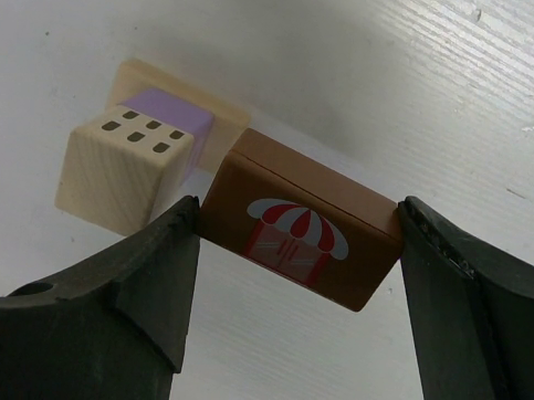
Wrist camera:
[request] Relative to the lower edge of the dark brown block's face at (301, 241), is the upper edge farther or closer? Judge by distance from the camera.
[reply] closer
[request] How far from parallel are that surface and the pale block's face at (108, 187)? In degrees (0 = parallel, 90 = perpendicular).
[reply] 2°
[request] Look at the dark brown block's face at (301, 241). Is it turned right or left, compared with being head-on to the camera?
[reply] left
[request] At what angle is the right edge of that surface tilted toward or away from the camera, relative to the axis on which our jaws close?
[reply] toward the camera by 7°
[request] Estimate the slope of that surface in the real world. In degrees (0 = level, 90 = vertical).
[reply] 1°
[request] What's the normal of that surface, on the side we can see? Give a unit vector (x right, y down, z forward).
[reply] [-0.19, 0.43, -0.88]
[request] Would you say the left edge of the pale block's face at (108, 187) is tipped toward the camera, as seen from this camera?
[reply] no
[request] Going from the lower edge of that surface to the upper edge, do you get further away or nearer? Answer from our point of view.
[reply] nearer
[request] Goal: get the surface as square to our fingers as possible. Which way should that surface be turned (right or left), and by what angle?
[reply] turn it right by 7°
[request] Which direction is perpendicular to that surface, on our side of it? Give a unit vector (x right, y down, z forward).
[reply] [-0.18, 0.46, -0.87]
